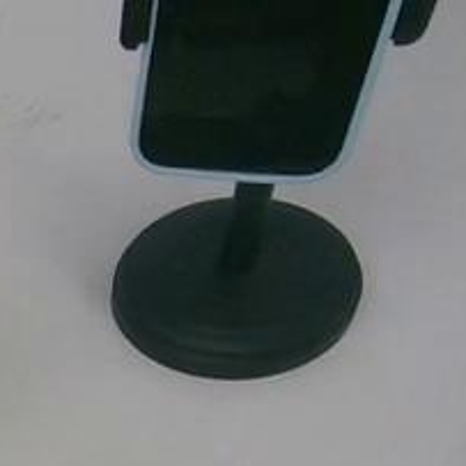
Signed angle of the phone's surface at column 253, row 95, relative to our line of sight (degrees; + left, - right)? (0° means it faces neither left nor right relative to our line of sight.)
7
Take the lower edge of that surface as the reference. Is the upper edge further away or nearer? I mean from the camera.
nearer
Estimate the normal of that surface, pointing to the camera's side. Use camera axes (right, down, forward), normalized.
(-0.13, 0.50, -0.86)
